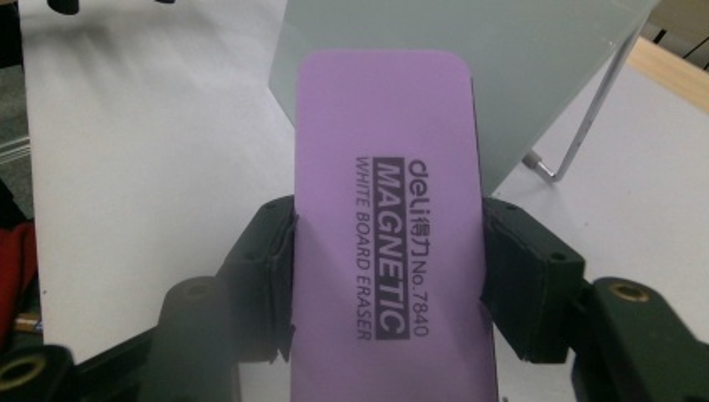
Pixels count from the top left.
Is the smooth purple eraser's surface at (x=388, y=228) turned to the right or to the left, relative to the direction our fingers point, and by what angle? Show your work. Normal (right, down, forward): x=-0.02, y=-0.15, z=-0.99
Fingers: x=-0.01, y=-0.31, z=0.95
Result: 2 degrees left.
